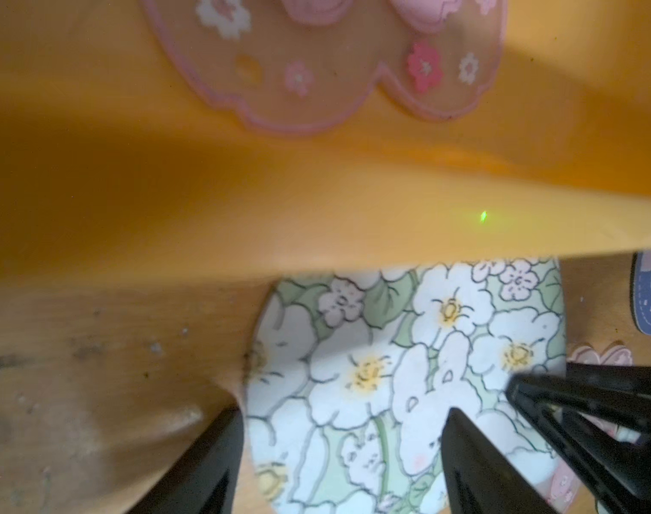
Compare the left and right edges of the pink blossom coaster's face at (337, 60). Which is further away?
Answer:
Right.
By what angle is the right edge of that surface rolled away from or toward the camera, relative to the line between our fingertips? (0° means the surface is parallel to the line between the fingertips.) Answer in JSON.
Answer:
{"direction": "away", "degrees": 27}
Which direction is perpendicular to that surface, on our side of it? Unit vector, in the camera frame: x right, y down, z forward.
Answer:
x=0.44, y=0.24, z=-0.87
